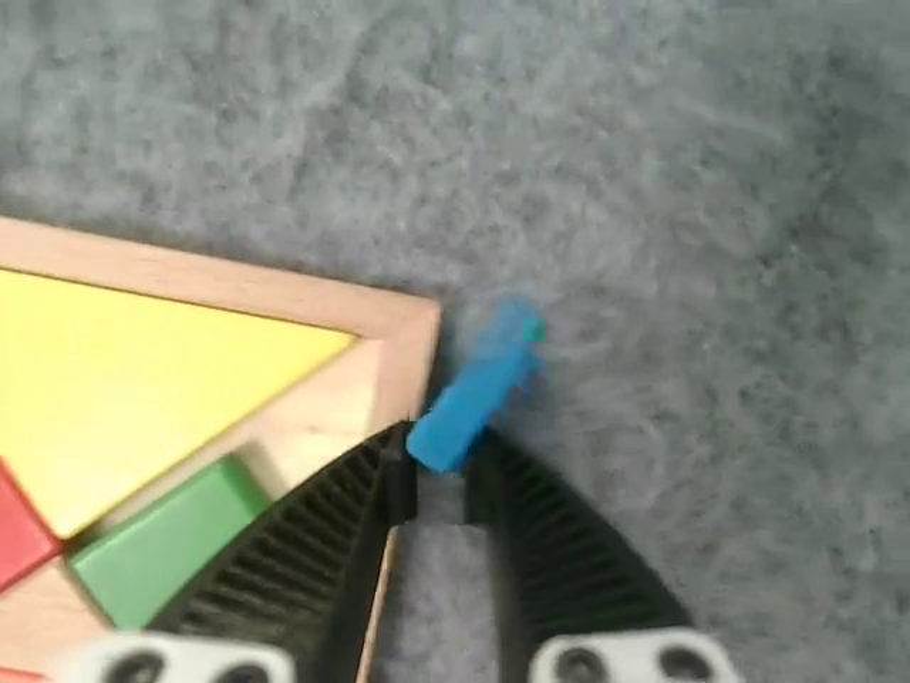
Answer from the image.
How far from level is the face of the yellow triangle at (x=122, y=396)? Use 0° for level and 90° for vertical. 0°
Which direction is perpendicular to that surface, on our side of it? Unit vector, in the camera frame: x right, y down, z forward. x=0.03, y=0.05, z=-1.00
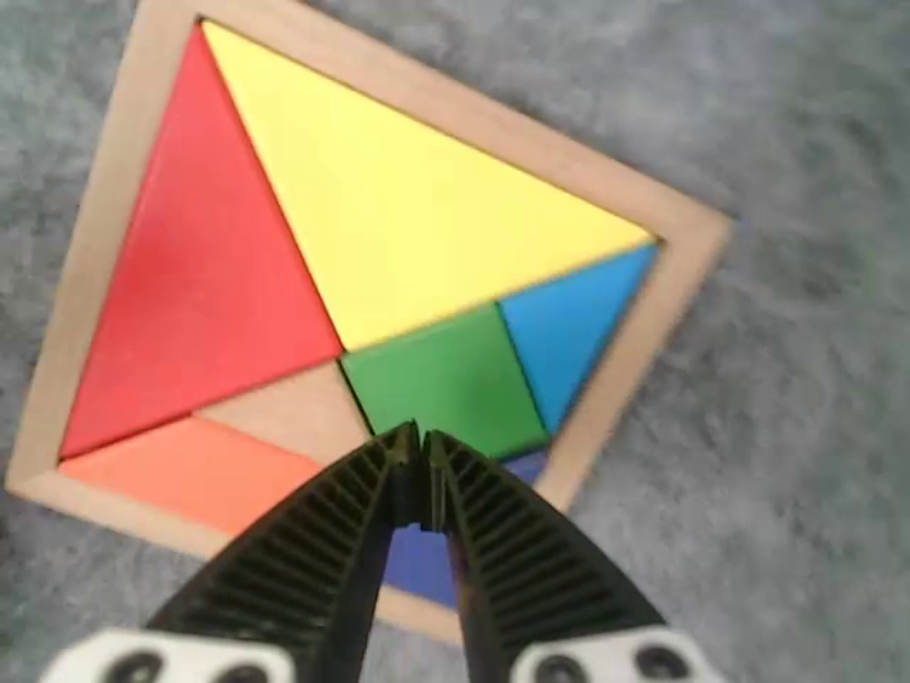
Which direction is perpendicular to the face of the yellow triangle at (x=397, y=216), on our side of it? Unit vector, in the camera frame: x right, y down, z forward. x=0.03, y=0.32, z=-0.95
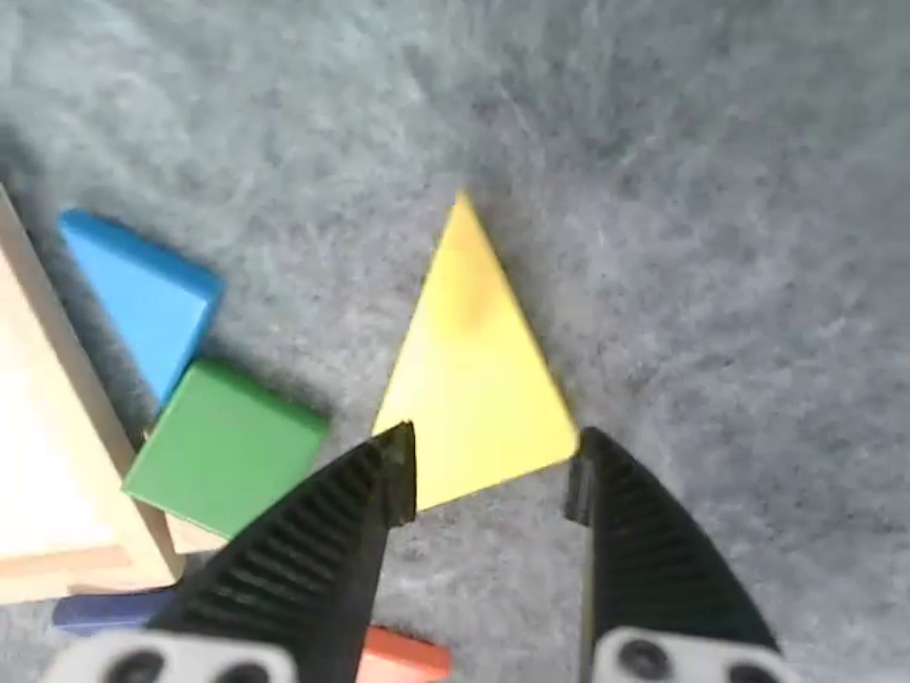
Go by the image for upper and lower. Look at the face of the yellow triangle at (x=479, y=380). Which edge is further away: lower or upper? lower
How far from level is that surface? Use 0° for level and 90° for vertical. 0°
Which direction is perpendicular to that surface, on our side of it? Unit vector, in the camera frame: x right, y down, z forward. x=-0.04, y=0.48, z=-0.88
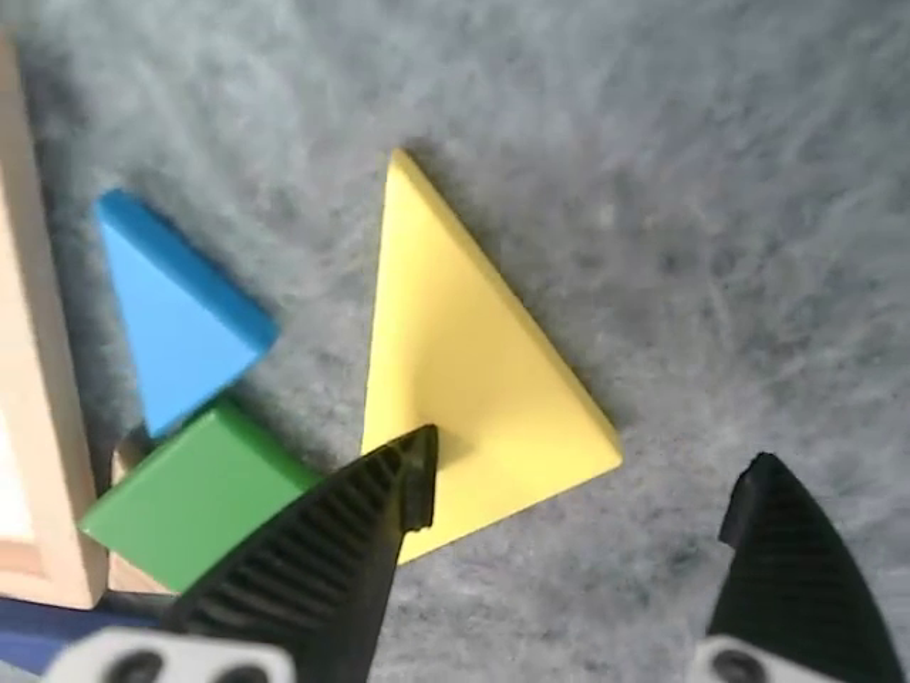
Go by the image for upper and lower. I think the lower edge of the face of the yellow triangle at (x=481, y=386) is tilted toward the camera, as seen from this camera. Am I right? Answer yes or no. no
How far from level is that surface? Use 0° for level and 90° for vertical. 3°
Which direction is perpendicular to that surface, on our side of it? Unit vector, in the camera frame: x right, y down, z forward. x=-0.10, y=0.56, z=-0.82
